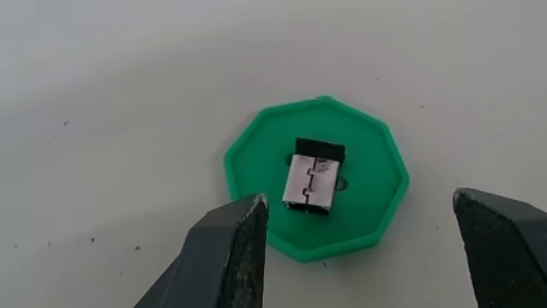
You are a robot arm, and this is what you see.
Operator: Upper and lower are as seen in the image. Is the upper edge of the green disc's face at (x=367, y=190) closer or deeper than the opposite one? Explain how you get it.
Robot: Normal (right, down, forward): [-0.05, -0.54, -0.84]
Result: deeper
